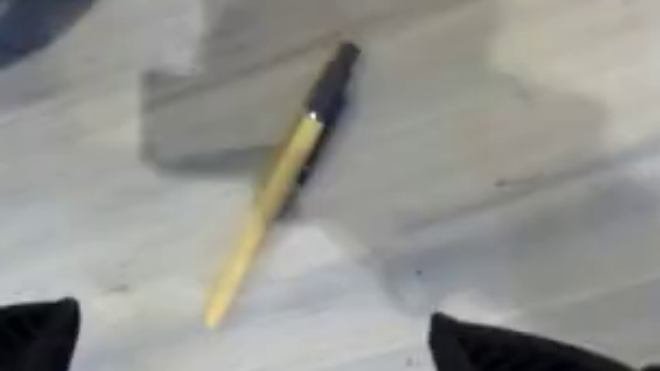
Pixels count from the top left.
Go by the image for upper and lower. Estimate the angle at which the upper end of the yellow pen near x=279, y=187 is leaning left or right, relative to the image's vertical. 29° right
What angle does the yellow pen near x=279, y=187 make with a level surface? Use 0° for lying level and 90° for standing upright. 0°
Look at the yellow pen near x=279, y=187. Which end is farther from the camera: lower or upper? The lower end
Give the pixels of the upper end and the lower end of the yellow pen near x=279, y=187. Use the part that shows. x=356, y=46 and x=204, y=324
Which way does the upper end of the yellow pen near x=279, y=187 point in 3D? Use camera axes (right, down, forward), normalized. x=0.48, y=-0.84, z=-0.27
